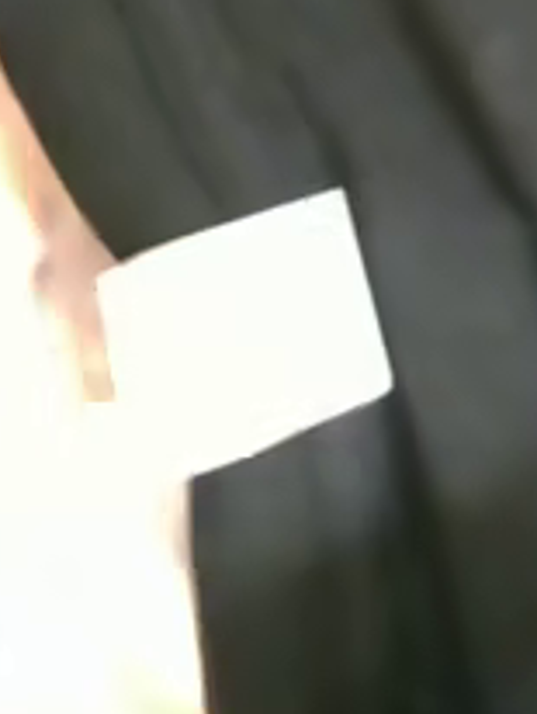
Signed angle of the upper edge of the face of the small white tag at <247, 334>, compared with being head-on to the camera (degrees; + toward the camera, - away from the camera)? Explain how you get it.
Normal (right, down, forward): (0.14, -0.03, -0.99)
Result: -3

